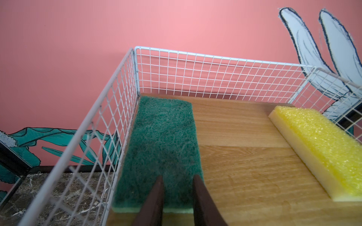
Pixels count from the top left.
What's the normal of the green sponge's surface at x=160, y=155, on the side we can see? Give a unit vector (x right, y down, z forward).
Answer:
(0.16, -0.71, -0.68)
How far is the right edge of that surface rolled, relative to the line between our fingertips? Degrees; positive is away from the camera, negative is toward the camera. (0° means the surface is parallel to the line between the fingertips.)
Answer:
8
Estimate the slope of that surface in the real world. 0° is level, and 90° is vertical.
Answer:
3°
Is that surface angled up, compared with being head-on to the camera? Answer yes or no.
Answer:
yes
